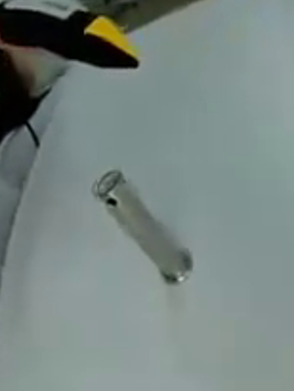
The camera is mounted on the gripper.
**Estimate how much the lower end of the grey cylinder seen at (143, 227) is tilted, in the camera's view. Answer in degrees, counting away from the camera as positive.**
38

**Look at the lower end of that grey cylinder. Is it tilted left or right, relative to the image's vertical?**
Right.

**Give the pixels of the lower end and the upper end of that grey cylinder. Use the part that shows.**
(186, 276) and (103, 175)

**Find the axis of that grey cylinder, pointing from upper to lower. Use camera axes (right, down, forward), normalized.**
[0.52, 0.65, 0.56]

